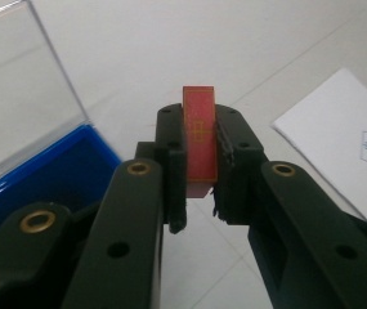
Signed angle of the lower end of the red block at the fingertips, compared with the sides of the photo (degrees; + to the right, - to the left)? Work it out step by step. Ends: lower (x=205, y=197); upper (x=197, y=85)
Result: 4
